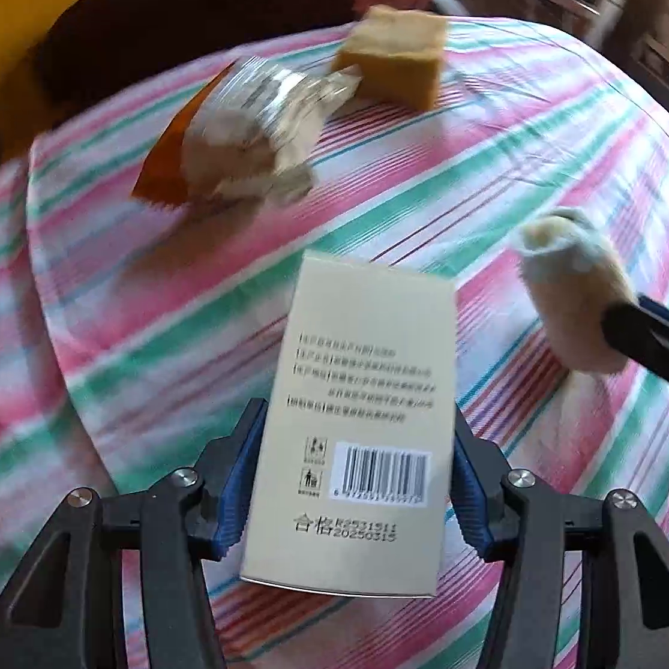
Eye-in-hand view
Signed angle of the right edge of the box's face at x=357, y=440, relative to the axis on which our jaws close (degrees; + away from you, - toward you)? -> 6
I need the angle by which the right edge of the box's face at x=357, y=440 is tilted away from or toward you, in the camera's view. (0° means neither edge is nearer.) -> 8° away
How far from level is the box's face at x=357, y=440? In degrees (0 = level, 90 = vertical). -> 2°
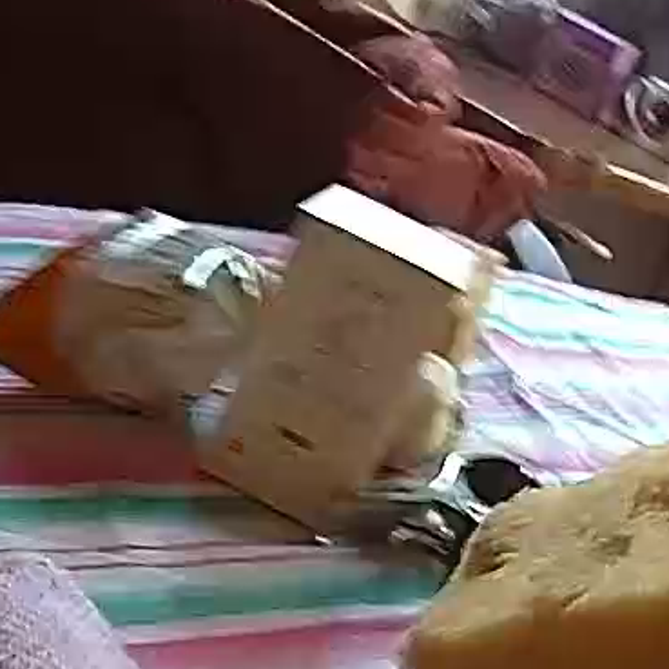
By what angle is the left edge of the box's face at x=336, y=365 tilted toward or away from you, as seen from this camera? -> 13° away
